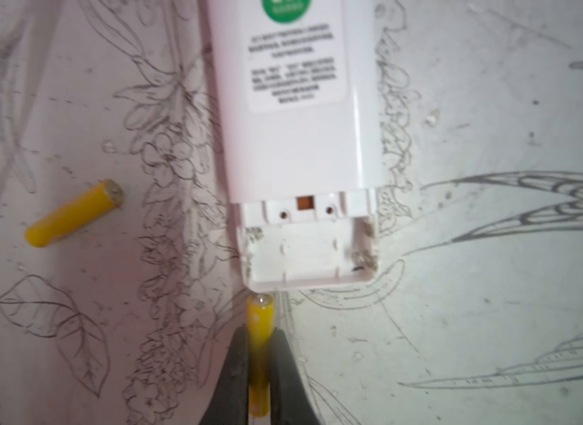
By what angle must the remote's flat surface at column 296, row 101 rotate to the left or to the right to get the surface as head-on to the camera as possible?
Turn it to the left by 3°.
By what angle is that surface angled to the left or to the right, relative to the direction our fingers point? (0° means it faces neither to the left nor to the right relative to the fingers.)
To the left by 7°.
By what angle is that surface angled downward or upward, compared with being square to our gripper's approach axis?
Upward by 19°.
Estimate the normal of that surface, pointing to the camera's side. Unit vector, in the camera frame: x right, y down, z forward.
[0.03, 0.16, -0.99]
